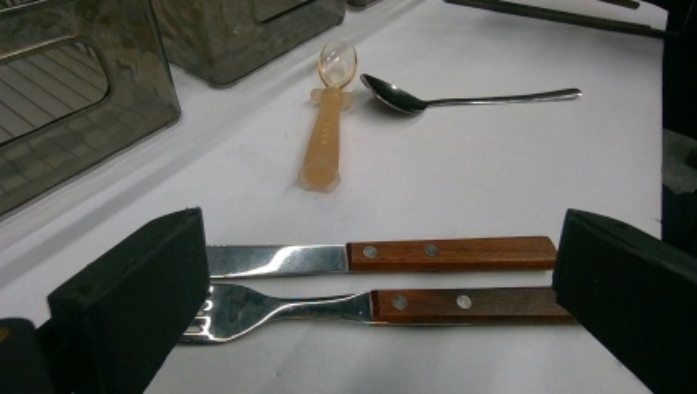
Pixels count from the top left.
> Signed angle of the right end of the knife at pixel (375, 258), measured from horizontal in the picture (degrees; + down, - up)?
-2
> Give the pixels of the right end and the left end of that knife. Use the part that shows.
(555, 252) and (205, 264)
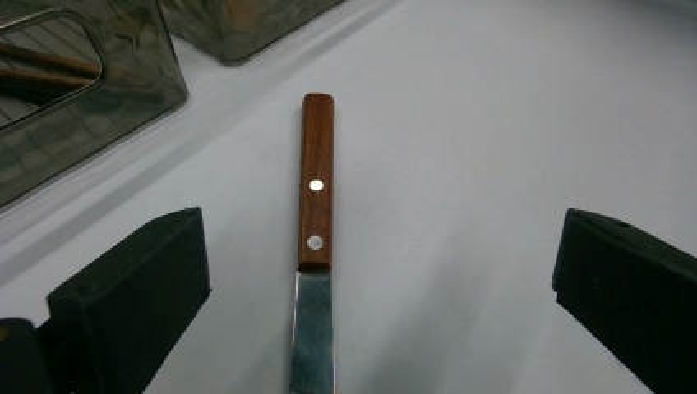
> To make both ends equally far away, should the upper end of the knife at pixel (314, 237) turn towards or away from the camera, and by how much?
turn it 28 degrees towards the camera
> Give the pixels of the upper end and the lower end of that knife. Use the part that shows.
(318, 94) and (310, 393)
